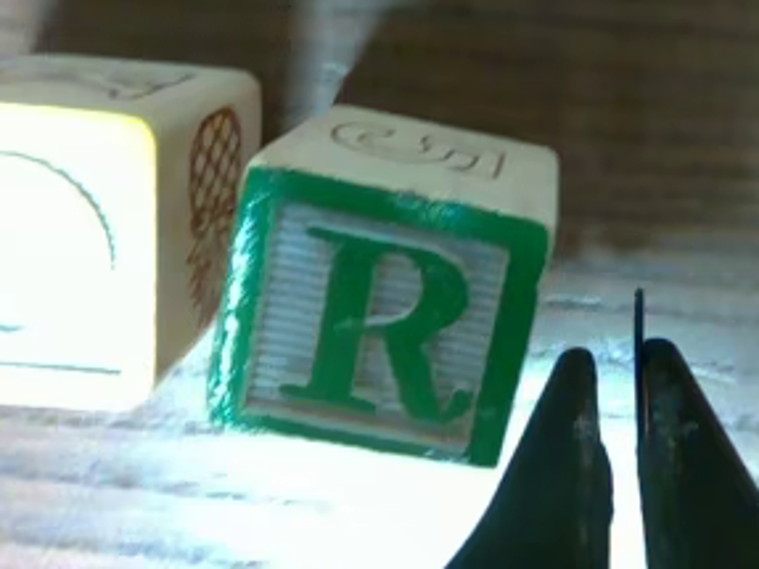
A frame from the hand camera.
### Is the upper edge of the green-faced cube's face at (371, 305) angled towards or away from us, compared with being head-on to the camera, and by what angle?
20 degrees towards

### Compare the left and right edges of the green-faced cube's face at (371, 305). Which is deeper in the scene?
left

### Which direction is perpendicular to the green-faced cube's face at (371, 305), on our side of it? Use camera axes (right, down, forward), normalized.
x=-0.17, y=0.32, z=-0.93

